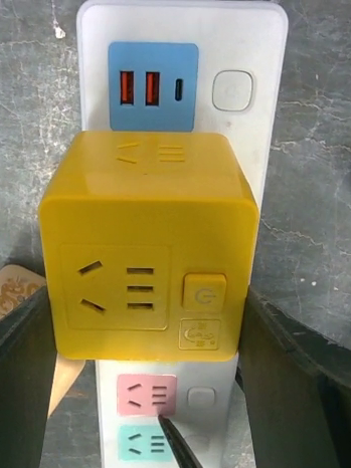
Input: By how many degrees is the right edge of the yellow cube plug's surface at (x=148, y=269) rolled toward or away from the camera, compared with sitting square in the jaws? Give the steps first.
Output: Normal (right, down, forward): (0.04, 0.48, -0.88)
Line between the fingertips: (1.00, -0.01, 0.05)
Result: 1° toward.
